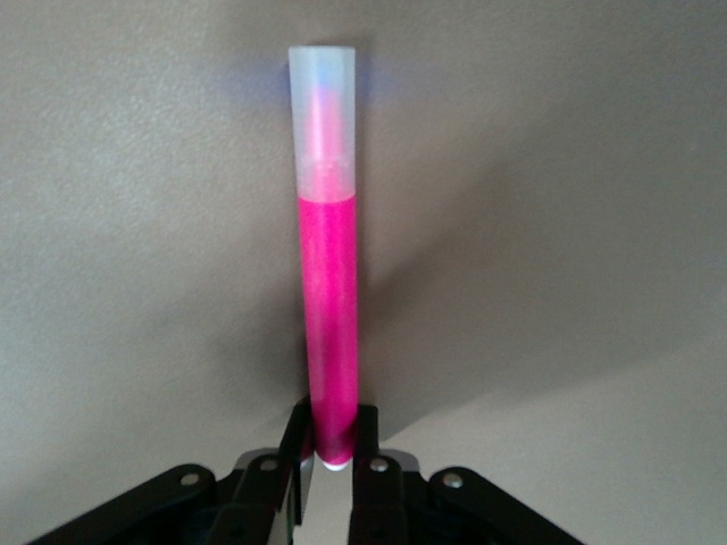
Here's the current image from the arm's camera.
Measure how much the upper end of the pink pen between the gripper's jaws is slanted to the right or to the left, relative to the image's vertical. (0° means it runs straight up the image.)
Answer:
To the left by 3 degrees.
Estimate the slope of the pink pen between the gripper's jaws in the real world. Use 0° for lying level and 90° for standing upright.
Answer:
1 degree.
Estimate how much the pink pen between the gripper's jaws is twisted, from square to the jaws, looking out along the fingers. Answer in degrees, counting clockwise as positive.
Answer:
0
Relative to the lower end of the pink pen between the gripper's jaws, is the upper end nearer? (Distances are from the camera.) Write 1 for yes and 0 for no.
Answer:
1
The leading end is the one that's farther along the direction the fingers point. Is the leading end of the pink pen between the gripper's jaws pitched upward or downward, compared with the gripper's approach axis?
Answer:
Downward.
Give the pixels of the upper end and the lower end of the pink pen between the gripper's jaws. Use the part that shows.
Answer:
(319, 47) and (338, 469)
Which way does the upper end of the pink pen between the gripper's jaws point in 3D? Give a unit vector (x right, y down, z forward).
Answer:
x=-0.01, y=-0.90, z=-0.43
